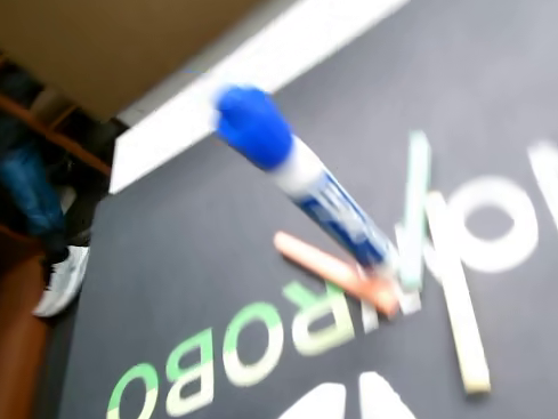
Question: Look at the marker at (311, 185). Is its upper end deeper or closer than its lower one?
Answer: closer

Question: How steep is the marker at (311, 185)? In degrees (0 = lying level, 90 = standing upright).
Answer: 86°

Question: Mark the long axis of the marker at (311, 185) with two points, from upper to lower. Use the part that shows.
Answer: (223, 92) and (394, 272)

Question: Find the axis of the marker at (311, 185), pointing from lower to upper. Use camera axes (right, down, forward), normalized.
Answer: x=-0.58, y=-0.51, z=-0.64

